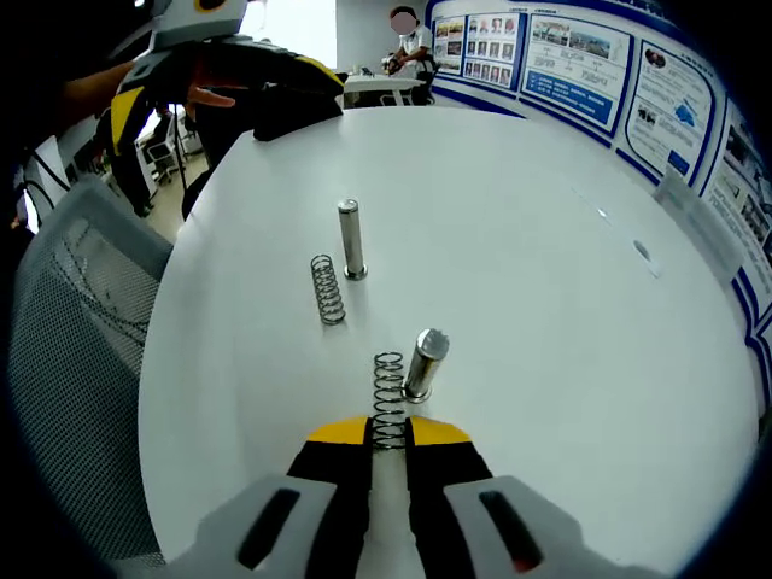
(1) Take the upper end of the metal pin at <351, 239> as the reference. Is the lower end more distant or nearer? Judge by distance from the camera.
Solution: more distant
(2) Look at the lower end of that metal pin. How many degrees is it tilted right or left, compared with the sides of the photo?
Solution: 7 deg right
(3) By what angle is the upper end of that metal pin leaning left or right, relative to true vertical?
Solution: 1 deg left
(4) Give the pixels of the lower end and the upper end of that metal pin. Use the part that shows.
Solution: <357, 279> and <347, 199>
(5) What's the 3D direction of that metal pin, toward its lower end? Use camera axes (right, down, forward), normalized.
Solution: [0.00, 0.61, 0.79]
